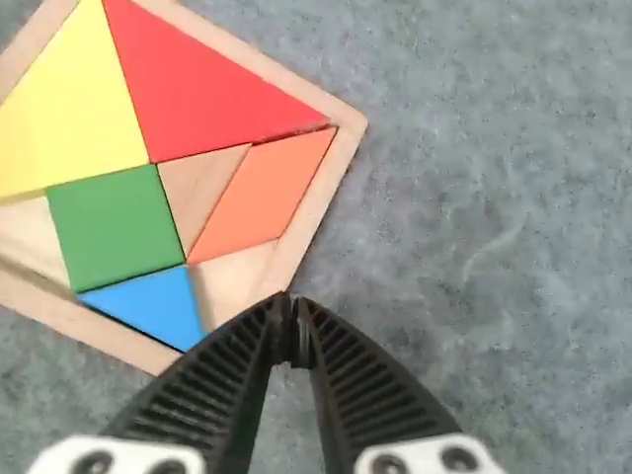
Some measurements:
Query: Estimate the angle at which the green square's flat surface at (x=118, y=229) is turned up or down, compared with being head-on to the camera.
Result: up by 9°
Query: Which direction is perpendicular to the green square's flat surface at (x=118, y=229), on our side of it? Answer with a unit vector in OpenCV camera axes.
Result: [0.18, -0.14, -0.97]
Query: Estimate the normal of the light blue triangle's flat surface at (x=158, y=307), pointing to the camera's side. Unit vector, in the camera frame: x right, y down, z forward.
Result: [0.23, -0.13, -0.96]
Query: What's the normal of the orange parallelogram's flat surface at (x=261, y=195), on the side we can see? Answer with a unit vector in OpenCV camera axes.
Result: [0.24, -0.17, -0.96]
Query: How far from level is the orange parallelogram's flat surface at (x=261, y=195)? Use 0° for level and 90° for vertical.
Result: 1°
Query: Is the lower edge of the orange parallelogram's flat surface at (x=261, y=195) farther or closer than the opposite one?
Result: closer
